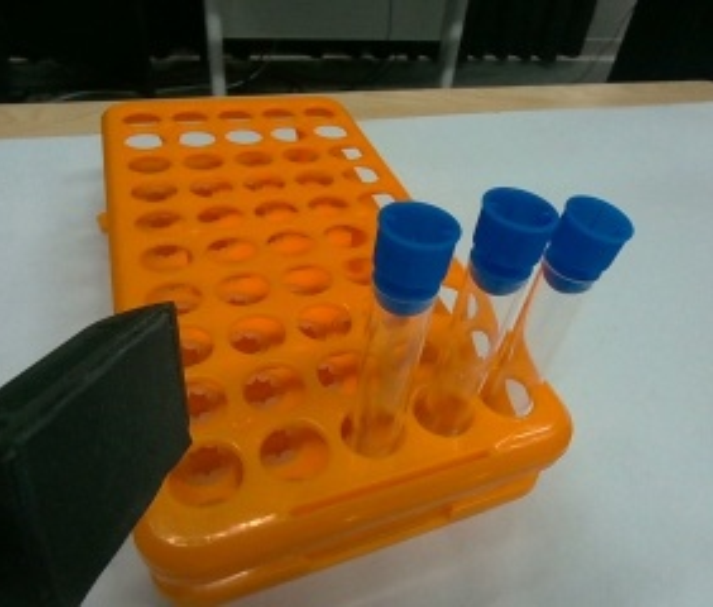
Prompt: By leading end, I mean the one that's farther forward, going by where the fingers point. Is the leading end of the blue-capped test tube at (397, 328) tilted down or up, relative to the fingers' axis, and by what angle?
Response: Down by 63 degrees.

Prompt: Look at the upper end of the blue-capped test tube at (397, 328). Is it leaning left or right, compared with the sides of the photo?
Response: Right.

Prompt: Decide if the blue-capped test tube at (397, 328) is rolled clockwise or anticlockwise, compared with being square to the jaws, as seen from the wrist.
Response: Clockwise.

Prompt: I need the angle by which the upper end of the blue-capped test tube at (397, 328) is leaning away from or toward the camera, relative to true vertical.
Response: Toward by 2 degrees.

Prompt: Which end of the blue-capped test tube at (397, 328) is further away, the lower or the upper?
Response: Lower.

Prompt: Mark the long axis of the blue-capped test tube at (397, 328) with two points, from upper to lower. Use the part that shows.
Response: (424, 203) and (370, 456)

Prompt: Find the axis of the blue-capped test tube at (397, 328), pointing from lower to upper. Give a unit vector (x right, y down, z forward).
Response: (0.09, -0.71, -0.70)

